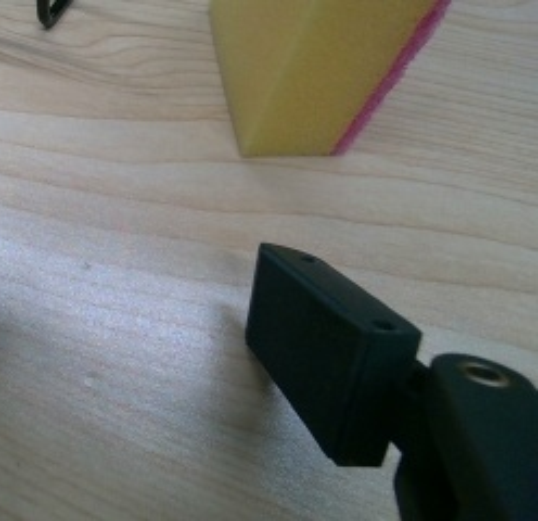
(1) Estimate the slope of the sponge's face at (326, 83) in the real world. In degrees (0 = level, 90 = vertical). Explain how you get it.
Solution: Normal (right, down, forward): (0.16, 0.88, -0.44)
Up: (0.34, -0.48, -0.81)
Result: 90°
